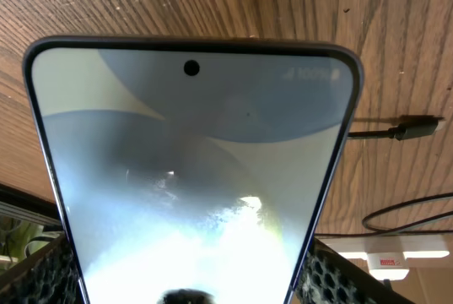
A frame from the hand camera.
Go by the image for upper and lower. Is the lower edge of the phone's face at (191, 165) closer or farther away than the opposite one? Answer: Farther away.
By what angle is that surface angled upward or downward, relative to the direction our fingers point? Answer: Down by 2 deg.
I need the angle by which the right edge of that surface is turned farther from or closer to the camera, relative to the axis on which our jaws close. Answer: Closer by 1 deg.
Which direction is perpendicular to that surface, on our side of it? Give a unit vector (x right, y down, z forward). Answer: (0.09, 0.48, -0.87)
